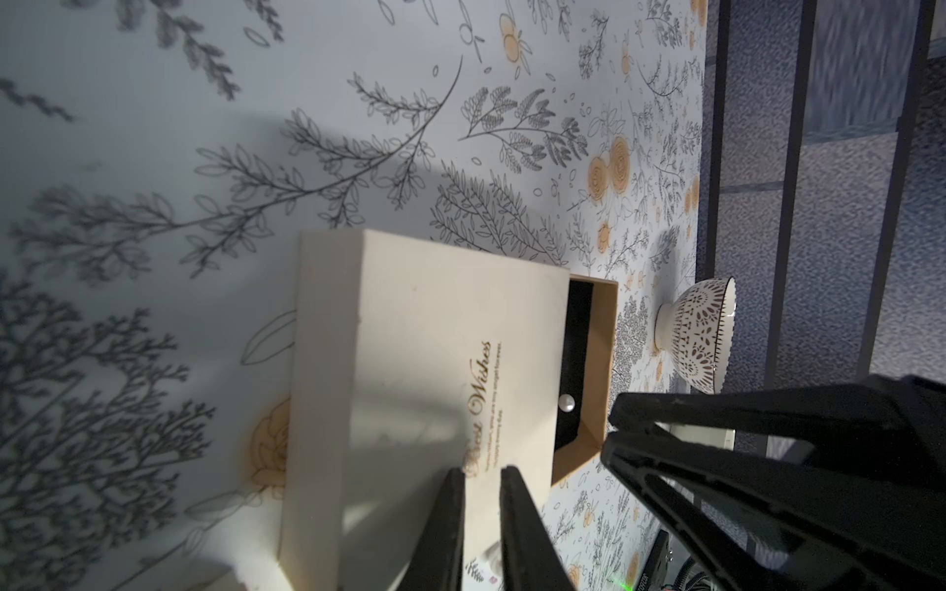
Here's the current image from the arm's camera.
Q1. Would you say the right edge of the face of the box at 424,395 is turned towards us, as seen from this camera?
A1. No.

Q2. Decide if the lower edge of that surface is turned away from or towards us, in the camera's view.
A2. Away from us.

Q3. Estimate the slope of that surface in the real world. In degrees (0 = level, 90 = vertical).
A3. 1 degree.

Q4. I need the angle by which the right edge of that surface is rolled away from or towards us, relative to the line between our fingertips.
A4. Away from us by 46 degrees.

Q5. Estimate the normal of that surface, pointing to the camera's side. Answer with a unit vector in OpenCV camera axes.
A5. (0.72, 0.11, -0.69)

